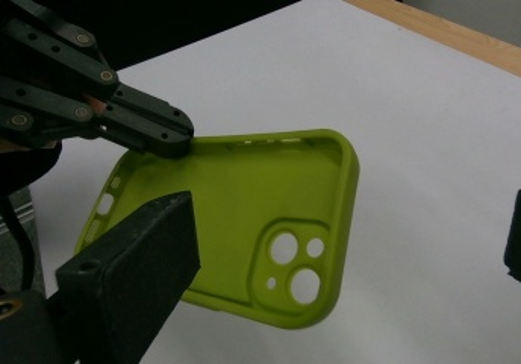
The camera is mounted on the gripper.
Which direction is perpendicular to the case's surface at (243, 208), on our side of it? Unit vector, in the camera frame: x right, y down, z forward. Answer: x=-0.57, y=-0.39, z=-0.73
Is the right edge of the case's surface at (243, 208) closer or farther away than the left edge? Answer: closer
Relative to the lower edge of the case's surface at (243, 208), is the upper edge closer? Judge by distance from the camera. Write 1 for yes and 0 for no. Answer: 0
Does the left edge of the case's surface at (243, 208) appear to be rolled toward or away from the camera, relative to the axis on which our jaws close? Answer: away from the camera
